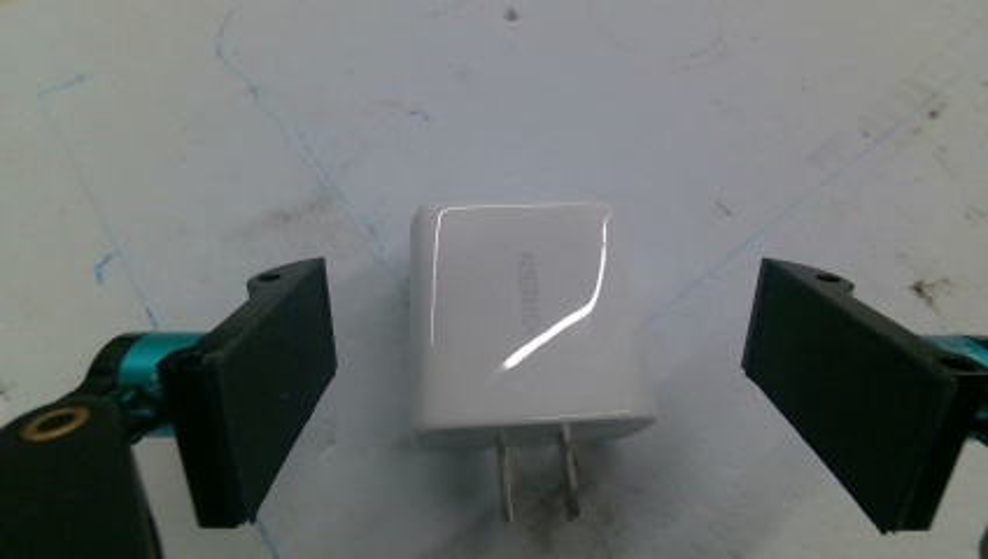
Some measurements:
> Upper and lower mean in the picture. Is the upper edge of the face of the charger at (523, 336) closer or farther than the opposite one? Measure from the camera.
Farther.
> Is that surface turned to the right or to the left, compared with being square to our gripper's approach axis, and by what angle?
5° right.
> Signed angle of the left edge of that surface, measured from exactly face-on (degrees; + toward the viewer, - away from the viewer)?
7
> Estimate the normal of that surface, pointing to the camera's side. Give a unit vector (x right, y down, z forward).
[0.06, -0.44, -0.89]
